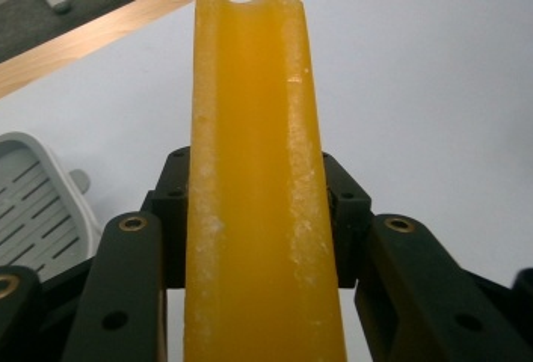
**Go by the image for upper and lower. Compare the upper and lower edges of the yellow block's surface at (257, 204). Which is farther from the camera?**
Upper

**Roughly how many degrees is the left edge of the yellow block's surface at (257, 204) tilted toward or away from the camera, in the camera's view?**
4° toward

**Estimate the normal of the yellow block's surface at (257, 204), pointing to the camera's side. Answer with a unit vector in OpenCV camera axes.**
[0.10, -0.33, -0.94]

